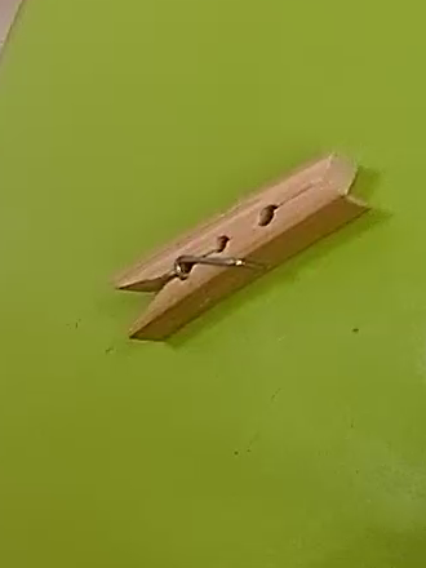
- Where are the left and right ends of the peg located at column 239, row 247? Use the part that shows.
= column 122, row 323 and column 359, row 175
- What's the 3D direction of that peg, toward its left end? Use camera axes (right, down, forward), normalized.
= x=-0.74, y=0.43, z=0.52
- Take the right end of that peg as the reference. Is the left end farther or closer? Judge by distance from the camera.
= Farther.
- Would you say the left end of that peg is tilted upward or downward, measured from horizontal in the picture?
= Down.
